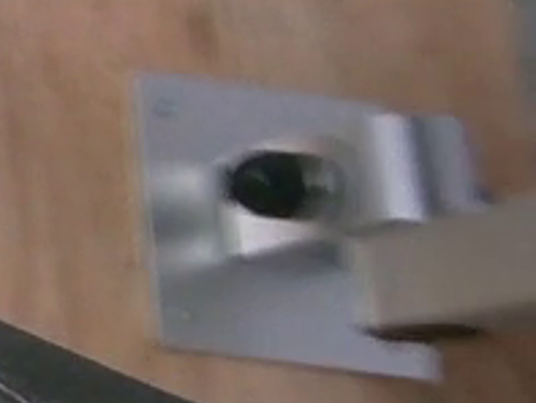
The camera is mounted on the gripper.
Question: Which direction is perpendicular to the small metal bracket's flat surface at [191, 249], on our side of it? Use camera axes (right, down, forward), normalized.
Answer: [0.59, -0.27, -0.76]

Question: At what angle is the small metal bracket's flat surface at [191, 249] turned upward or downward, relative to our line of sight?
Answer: 17° upward

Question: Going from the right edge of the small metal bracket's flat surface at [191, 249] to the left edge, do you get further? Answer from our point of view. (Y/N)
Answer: N

